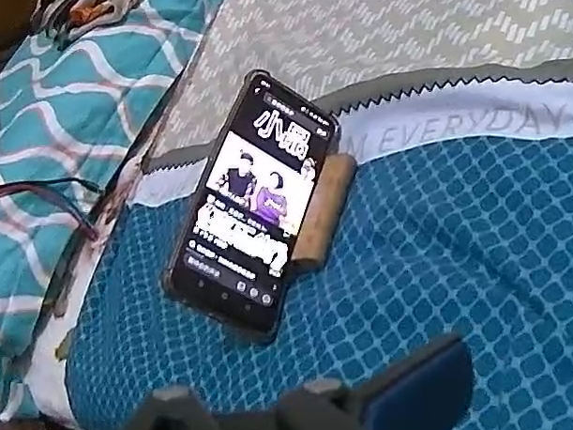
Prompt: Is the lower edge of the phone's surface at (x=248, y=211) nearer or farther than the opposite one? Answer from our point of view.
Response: Nearer

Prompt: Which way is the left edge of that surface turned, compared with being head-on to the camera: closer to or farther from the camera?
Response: Closer

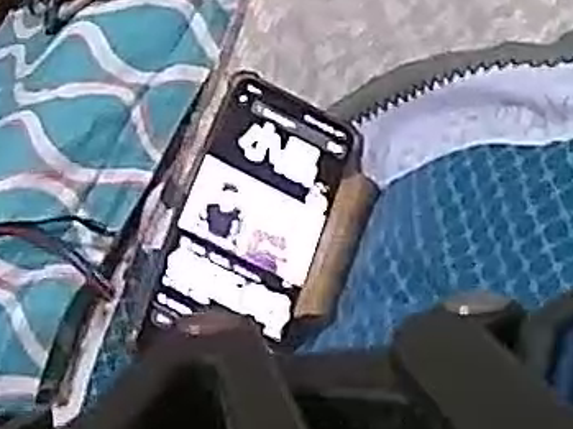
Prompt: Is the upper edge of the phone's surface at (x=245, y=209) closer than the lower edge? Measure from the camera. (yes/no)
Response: No

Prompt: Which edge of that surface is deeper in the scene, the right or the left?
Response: Right

